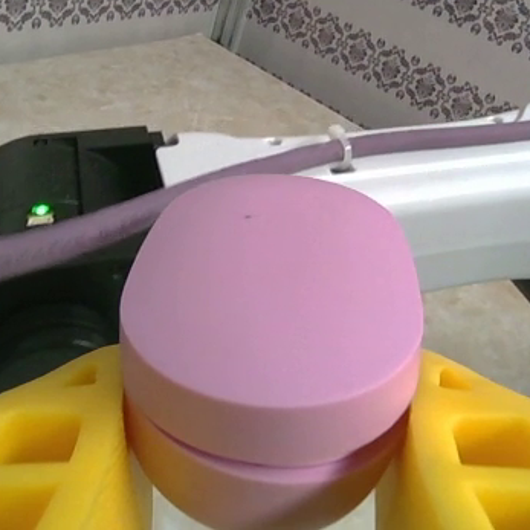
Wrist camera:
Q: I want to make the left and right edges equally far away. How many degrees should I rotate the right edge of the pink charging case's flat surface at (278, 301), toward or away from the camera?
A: turn it 5° toward the camera
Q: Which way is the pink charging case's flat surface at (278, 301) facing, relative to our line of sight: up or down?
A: up
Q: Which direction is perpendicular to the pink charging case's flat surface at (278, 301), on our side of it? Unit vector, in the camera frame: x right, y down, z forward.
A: [0.04, -0.76, -0.64]
